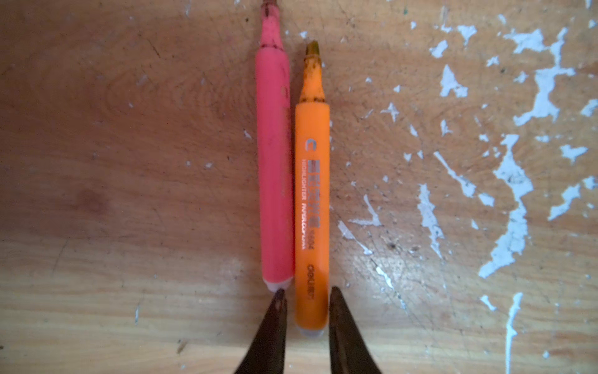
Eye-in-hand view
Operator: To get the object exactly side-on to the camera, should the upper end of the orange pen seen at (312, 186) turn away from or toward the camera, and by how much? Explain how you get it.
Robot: Ends: upper (314, 41); lower (311, 336)
Axis, lower to upper (right, down, forward): x=0.01, y=-1.00, z=-0.07
Result: Turn it 5° away from the camera
